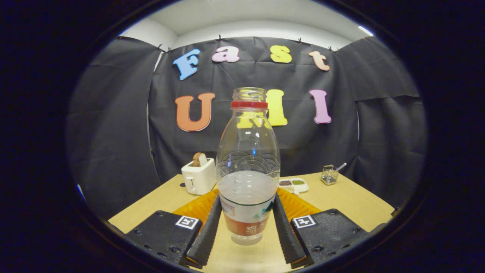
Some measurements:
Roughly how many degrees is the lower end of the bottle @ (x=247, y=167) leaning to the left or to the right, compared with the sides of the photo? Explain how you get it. Ends: lower (x=244, y=244); upper (x=249, y=87)
Result: 2° to the left
